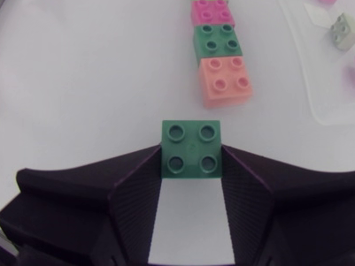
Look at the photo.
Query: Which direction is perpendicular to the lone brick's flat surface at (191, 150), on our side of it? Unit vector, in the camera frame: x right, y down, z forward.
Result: x=-0.05, y=-0.21, z=-0.98
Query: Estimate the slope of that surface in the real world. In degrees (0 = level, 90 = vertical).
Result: 4°
